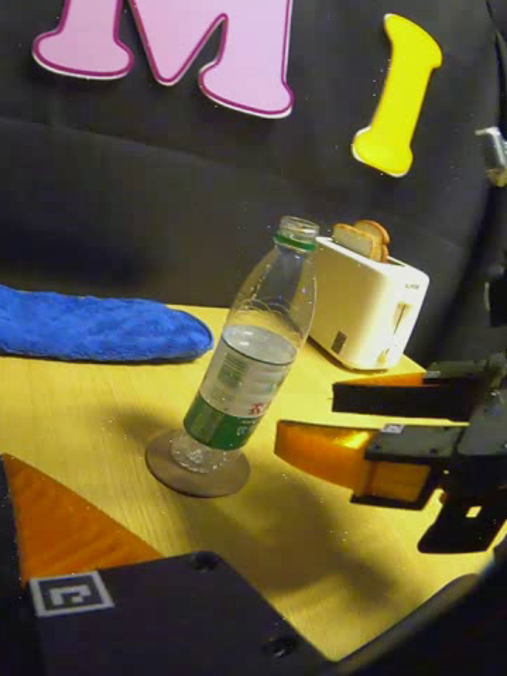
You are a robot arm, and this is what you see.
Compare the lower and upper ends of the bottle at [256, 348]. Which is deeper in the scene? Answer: The lower end.
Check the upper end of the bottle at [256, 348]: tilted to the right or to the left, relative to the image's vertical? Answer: To the right.
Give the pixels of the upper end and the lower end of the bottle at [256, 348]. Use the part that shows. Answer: [296, 217] and [193, 472]
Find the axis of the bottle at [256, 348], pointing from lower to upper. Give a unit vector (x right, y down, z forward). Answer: x=0.31, y=-0.91, z=-0.27
